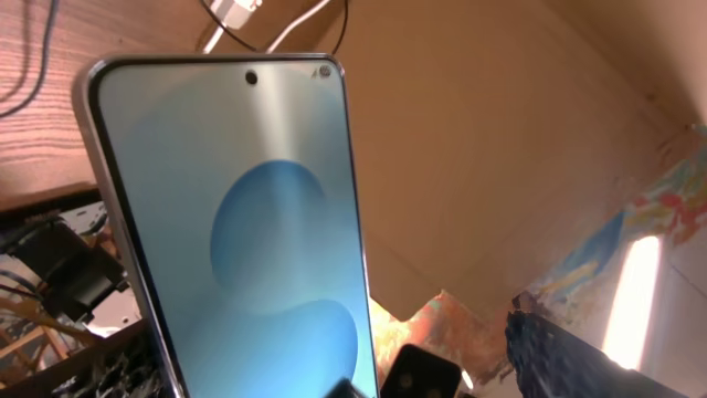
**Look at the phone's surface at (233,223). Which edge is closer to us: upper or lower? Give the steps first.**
Normal (right, down, forward): (0.76, 0.09, -0.64)
Result: The upper edge.

